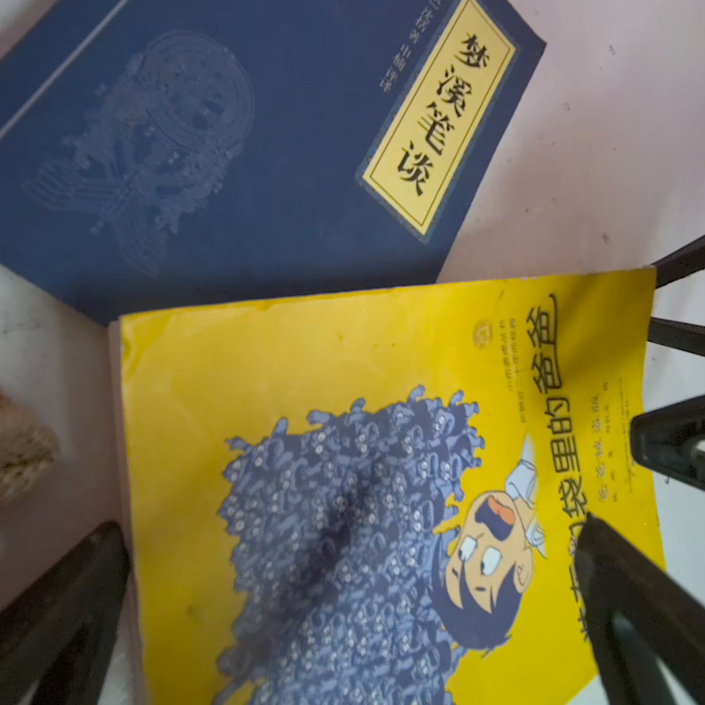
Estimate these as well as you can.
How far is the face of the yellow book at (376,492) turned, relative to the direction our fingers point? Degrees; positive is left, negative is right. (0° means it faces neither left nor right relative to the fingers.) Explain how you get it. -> Normal (right, down, forward): x=0.53, y=0.05, z=-0.85
Fingers: x=-0.01, y=-0.56, z=0.83
Result: -35
